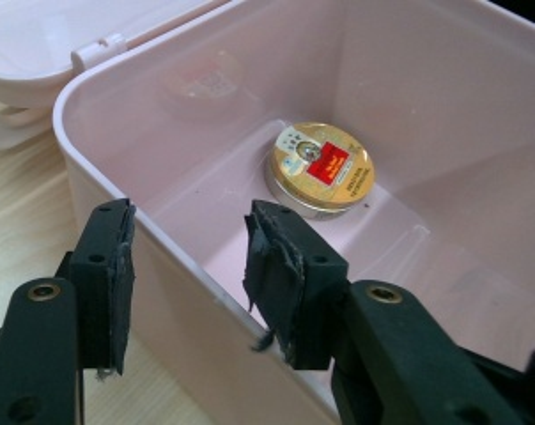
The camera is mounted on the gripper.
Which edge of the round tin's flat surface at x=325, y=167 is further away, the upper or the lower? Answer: the upper edge
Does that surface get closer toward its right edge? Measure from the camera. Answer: nope
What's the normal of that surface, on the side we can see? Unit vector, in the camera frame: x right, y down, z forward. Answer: x=0.32, y=-0.49, z=-0.81
